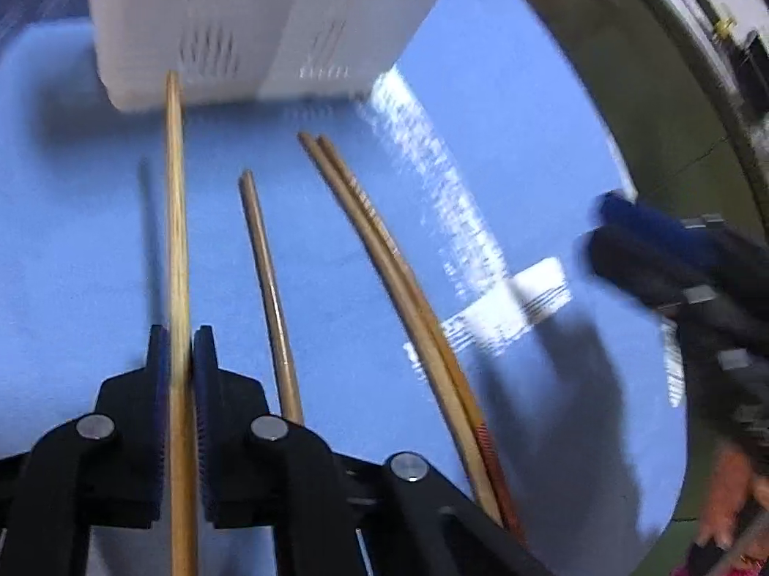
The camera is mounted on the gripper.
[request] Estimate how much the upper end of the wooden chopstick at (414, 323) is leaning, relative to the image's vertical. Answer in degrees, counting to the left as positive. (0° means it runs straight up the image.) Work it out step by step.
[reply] Ends: upper (304, 130); lower (495, 525)
Result: 26
